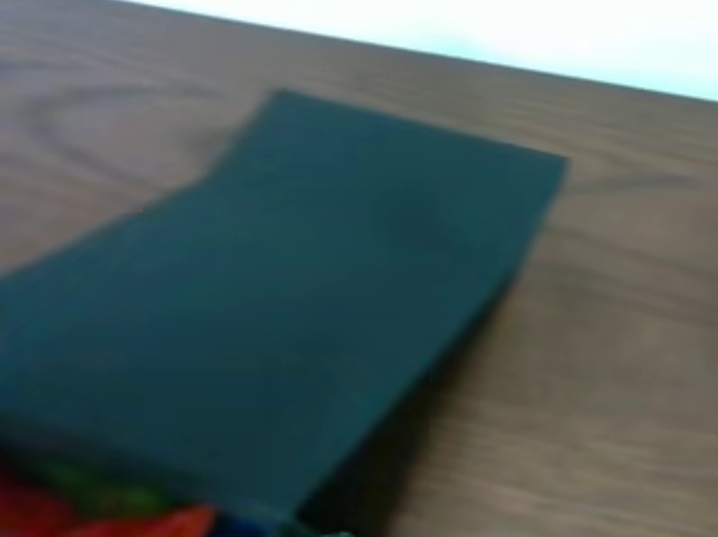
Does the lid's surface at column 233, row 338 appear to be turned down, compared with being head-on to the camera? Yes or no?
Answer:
No
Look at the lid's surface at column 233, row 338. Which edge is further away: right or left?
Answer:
The left edge
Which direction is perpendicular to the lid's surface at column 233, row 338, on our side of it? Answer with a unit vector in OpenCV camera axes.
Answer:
[-0.13, -0.84, -0.52]
